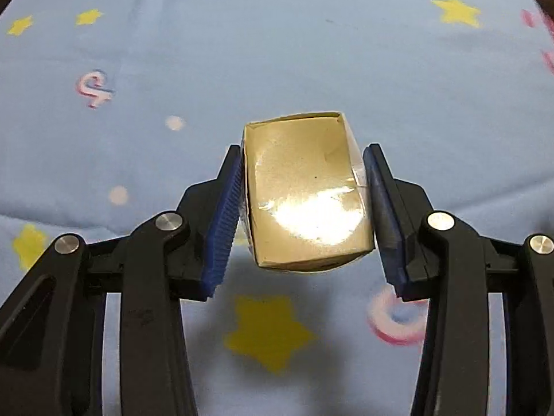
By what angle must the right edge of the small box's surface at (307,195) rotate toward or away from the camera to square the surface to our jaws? 0°
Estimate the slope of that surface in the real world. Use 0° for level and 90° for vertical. 4°
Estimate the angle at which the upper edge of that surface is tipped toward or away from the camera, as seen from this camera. away from the camera by 20°
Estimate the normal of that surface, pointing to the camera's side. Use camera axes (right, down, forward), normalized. [-0.05, -0.30, -0.95]
